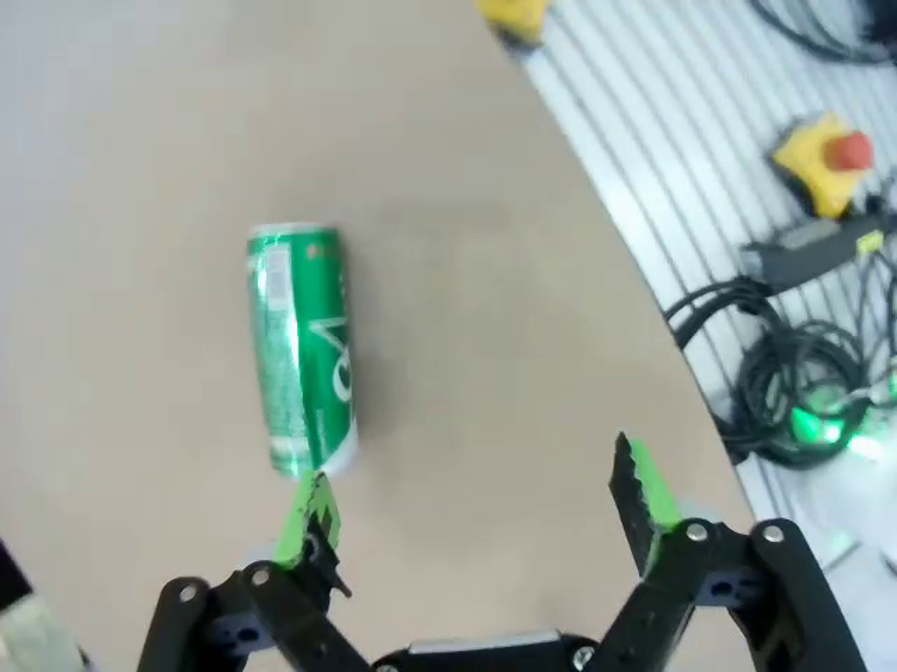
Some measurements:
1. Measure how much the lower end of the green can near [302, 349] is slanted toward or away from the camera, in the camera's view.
away by 7°
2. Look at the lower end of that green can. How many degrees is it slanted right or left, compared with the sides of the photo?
right by 5°
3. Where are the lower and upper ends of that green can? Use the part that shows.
[316, 475] and [294, 222]
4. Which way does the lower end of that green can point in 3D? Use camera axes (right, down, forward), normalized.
x=0.05, y=0.99, z=0.11
